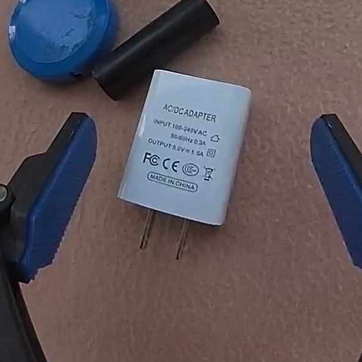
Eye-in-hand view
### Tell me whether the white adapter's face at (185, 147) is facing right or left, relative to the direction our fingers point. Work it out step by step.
Normal (right, down, forward): x=-0.17, y=-0.01, z=-0.98
Fingers: x=0.05, y=-0.63, z=0.78
Result: Left.

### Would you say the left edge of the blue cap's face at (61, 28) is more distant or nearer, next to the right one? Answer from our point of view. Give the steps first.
Normal (right, down, forward): x=-0.17, y=0.01, z=-0.99
Result: More distant.

